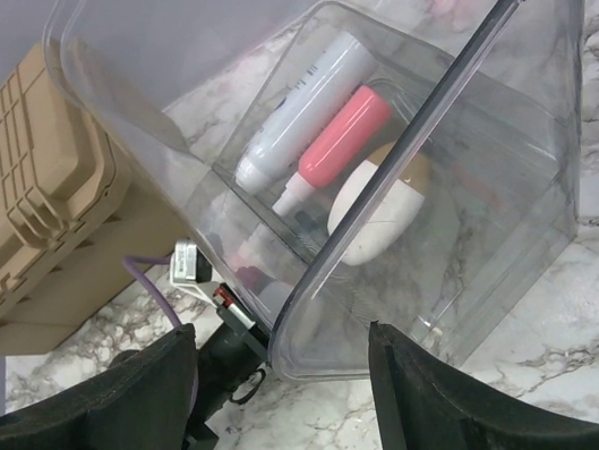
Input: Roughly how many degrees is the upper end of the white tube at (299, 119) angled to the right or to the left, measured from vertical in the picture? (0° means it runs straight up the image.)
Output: To the right by 40 degrees
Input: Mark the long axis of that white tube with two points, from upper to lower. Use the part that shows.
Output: (362, 45) and (242, 188)
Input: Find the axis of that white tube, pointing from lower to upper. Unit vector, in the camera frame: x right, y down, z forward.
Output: (0.66, -0.74, -0.15)
